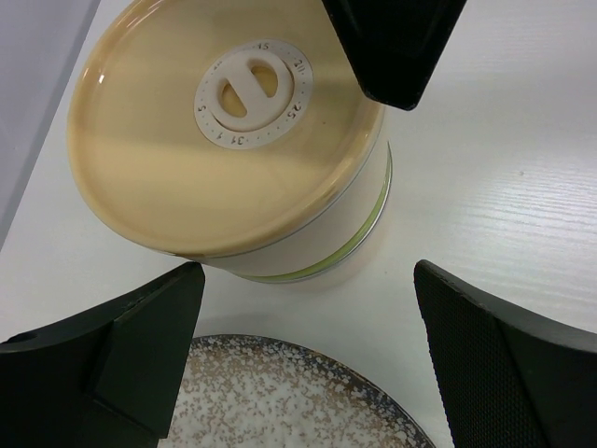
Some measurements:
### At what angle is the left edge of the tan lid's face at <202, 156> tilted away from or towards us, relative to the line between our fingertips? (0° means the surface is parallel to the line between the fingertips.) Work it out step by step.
Normal (right, down, forward): [-0.26, -0.28, -0.93]
Line between the fingertips: [1.00, 0.00, -0.03]
Result: 13 degrees away.

